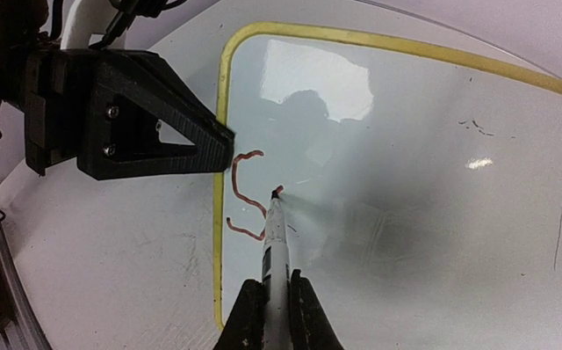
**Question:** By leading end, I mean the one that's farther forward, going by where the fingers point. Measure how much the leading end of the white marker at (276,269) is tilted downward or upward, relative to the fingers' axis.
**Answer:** 8 degrees down

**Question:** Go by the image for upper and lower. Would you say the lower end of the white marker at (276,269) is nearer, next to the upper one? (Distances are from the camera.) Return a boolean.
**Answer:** true

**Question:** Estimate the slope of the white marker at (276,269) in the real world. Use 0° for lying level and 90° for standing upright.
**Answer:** 32 degrees

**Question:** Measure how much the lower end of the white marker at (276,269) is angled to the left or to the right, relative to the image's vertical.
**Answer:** 1 degree right

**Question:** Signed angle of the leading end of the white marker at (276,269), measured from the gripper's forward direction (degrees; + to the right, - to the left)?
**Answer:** 0

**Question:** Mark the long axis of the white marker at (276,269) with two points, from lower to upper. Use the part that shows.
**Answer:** (277,349) and (275,188)

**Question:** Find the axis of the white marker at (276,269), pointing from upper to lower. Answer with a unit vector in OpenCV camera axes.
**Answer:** [0.02, 0.42, -0.91]

